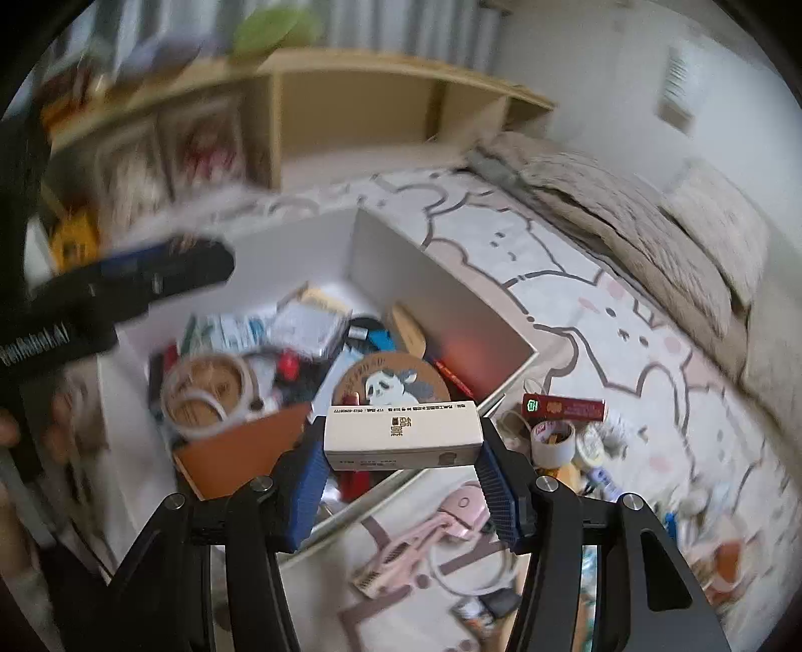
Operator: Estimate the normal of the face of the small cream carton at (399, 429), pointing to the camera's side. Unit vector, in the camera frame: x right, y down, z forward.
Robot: x=-0.03, y=-0.74, z=-0.68
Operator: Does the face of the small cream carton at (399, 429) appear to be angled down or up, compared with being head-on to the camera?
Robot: Up
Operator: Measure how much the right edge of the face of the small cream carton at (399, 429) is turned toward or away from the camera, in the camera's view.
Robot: Toward by 2 degrees
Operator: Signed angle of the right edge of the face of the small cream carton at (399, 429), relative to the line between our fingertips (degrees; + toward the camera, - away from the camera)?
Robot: 1
